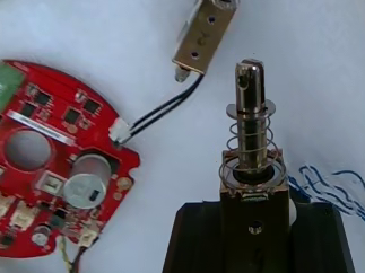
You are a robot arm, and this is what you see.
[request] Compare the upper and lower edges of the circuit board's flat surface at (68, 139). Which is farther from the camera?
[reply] Lower
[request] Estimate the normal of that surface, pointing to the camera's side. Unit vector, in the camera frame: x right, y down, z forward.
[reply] (0.02, 0.48, -0.88)
